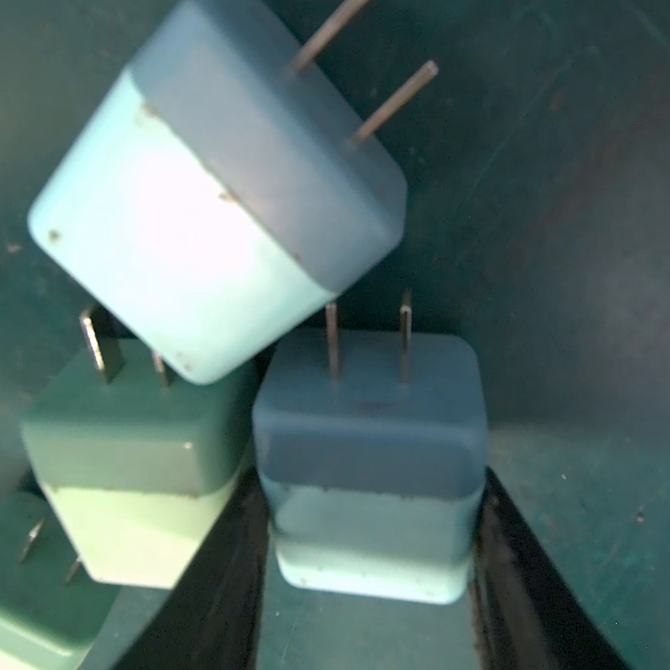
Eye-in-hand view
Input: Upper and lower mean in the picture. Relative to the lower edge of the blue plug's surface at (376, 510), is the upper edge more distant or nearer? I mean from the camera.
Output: nearer
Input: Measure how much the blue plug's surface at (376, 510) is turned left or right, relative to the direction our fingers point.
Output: left by 8°
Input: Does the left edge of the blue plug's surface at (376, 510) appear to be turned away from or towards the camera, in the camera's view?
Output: away from the camera
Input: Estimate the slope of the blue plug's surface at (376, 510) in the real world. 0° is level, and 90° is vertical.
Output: 4°
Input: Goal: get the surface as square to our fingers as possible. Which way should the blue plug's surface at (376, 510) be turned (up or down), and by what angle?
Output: turn it down by 6°
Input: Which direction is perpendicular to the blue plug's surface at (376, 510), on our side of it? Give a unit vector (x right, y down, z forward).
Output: x=-0.18, y=0.50, z=-0.84
